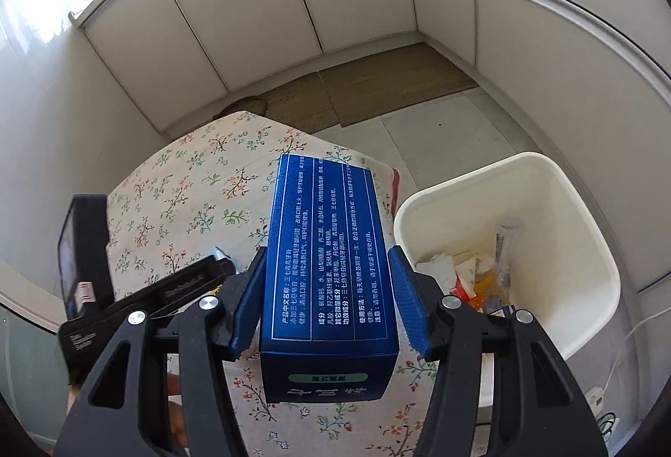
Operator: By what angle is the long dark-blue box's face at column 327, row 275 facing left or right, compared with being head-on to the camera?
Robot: 9° right
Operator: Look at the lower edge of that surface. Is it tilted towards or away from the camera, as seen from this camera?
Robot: Towards the camera
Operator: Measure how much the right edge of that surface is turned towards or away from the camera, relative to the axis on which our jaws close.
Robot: 9° away from the camera
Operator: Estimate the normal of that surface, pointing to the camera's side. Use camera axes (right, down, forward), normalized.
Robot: x=0.17, y=-0.56, z=-0.81
